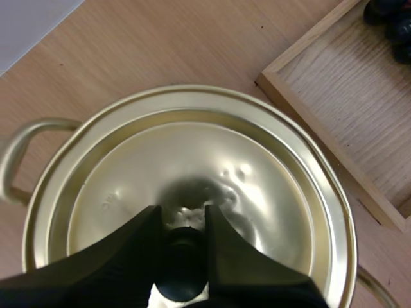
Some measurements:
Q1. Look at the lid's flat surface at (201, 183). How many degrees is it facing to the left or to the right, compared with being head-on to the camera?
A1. left by 3 deg

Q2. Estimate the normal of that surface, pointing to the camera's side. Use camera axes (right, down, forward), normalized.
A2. [-0.03, 0.03, -1.00]

